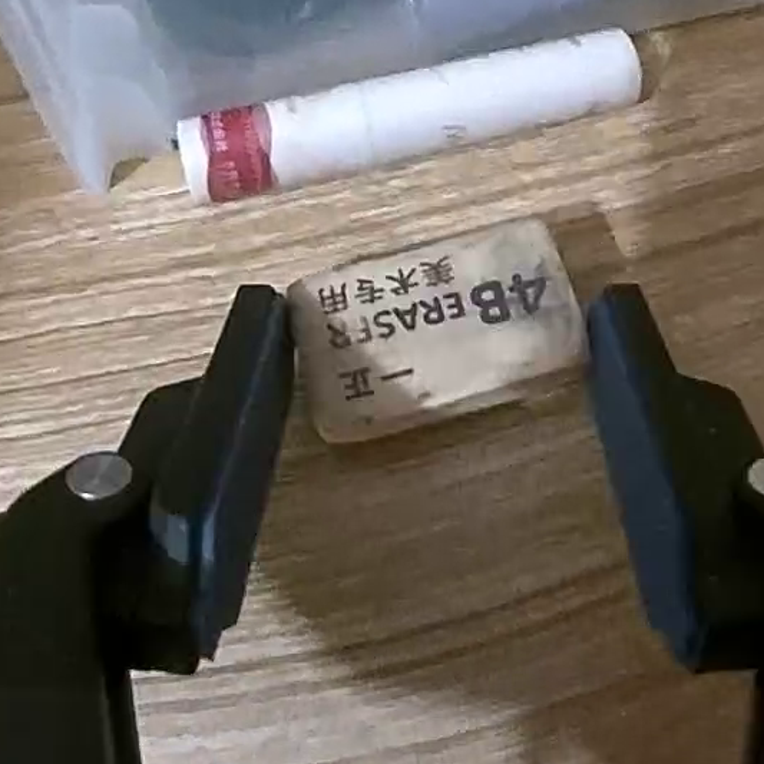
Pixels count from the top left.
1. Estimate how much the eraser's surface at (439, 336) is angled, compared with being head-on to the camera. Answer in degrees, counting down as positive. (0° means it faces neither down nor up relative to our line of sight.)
-20
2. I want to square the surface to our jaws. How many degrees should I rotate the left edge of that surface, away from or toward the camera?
turn it 1° away from the camera
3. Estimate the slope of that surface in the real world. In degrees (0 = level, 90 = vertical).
2°
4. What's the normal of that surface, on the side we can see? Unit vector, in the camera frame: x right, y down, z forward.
[-0.04, -0.30, -0.95]
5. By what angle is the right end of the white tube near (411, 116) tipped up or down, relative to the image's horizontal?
14° up
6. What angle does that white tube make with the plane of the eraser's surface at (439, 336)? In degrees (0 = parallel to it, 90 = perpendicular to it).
0°
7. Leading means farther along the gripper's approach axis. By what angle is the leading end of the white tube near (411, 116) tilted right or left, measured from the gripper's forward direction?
75° right
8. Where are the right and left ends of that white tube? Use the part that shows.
(638, 59) and (184, 172)
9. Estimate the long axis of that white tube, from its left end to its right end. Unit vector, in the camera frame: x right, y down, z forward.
[0.96, -0.28, 0.06]
